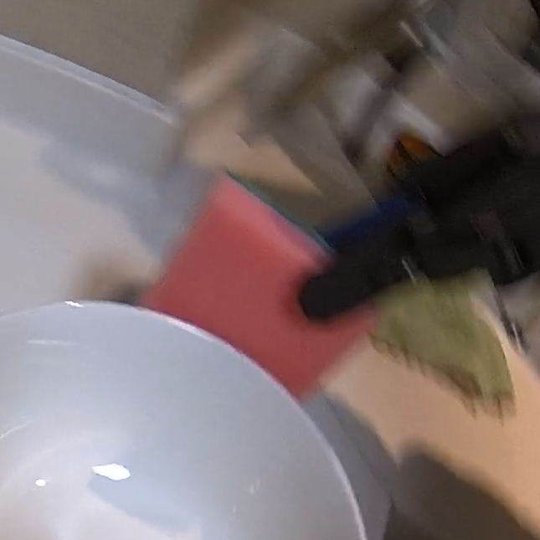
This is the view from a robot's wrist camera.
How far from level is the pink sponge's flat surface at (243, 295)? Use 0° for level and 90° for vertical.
83°
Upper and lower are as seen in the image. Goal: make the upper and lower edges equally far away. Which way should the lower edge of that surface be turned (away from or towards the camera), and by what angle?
Turn it 22° towards the camera
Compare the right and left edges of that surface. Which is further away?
Left
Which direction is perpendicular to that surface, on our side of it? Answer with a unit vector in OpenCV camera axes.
x=-0.20, y=0.33, z=-0.92
